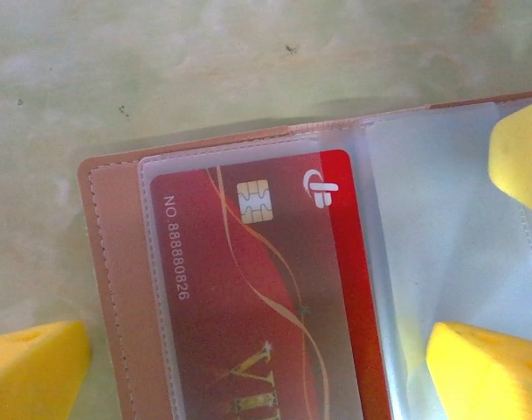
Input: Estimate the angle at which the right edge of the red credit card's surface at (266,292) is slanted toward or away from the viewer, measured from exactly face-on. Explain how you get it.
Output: Normal (right, down, forward): x=0.11, y=-0.04, z=-0.99
Result: 7° away from the viewer
